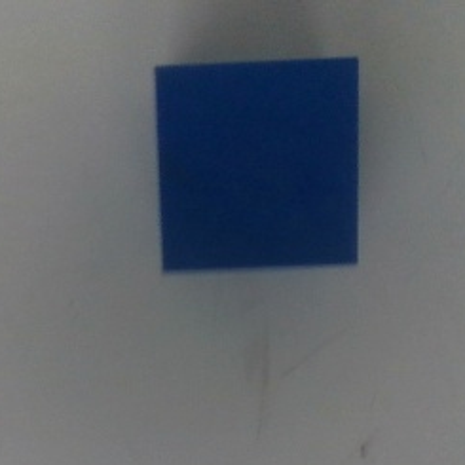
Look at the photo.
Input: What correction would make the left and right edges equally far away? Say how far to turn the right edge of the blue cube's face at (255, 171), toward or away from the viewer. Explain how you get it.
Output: Normal (right, down, forward): (0.05, -0.01, -1.00)
Result: Turn it toward the viewer by 4 deg.
